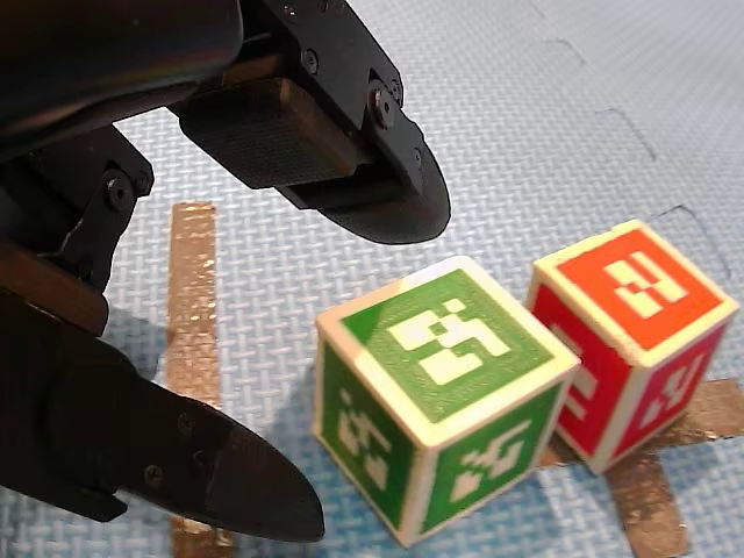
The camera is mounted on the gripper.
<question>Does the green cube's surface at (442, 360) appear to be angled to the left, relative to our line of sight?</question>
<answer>Nope.</answer>
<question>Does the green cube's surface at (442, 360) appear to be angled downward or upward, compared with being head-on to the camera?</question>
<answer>Up.</answer>
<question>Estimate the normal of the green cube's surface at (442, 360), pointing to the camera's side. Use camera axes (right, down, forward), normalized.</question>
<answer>[0.08, -0.72, -0.69]</answer>
